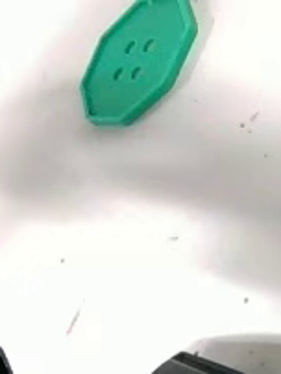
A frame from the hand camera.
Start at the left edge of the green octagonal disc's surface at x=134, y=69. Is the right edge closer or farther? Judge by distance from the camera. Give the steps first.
Normal (right, down, forward): (-0.70, -0.36, -0.62)
Result: closer
